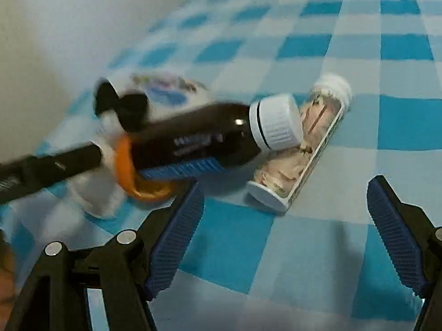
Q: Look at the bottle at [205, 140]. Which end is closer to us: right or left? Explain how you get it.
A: Ends: left [112, 164]; right [300, 115]
Axis, right to left (right, down, forward): [-0.89, 0.21, 0.41]
Result: right
